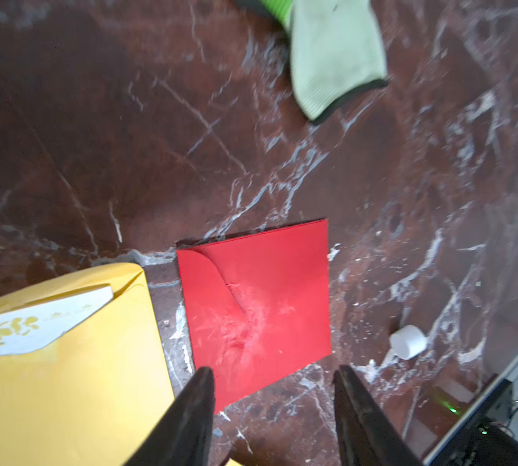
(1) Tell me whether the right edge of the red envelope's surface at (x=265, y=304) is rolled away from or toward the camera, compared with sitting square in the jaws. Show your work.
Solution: Normal (right, down, forward): [0.43, 0.14, -0.89]
Line between the fingertips: [1.00, 0.00, -0.06]
Result: away
